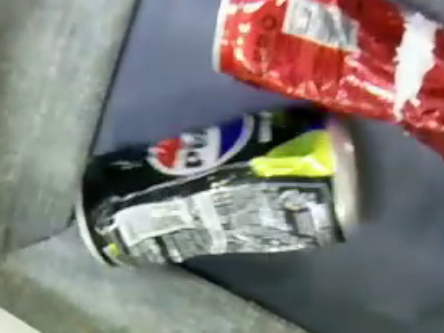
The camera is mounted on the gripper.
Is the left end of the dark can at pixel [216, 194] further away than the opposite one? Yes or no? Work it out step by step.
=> Ends: left [77, 223]; right [356, 168]
Axis, right to left (right, down, forward): x=-0.90, y=0.21, z=0.38
Result: yes
